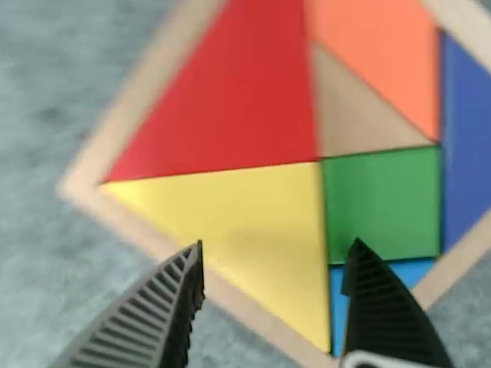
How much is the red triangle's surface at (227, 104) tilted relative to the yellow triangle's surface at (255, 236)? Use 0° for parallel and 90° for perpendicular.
1°
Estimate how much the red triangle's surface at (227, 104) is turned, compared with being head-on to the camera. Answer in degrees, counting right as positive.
-3
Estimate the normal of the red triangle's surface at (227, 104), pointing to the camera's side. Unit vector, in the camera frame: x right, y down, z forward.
[-0.01, 0.21, -0.98]
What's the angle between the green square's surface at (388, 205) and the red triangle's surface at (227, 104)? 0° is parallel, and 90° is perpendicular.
2°
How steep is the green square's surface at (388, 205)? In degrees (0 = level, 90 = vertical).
1°
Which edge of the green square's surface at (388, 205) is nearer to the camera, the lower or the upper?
the upper edge
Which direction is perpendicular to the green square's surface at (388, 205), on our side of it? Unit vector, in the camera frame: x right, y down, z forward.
[0.00, 0.24, -0.97]
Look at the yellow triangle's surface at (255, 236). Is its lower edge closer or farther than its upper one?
farther
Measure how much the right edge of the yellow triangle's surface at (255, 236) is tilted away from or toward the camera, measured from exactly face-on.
2° away from the camera
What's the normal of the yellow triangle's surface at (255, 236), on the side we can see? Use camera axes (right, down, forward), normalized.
[0.01, 0.21, -0.98]
